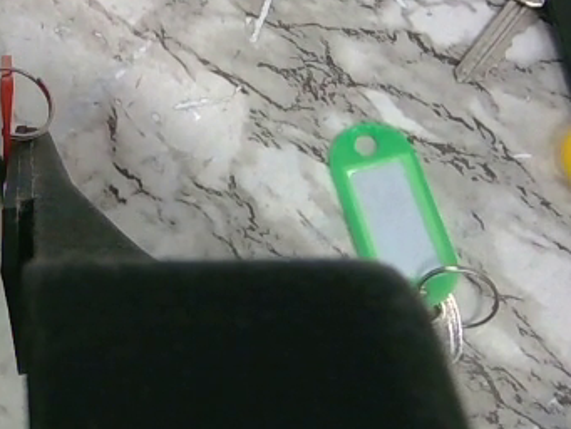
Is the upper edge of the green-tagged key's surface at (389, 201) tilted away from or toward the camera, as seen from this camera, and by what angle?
Away from the camera by 2 degrees.
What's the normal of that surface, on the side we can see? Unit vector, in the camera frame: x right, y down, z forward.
(0.07, -0.02, -1.00)
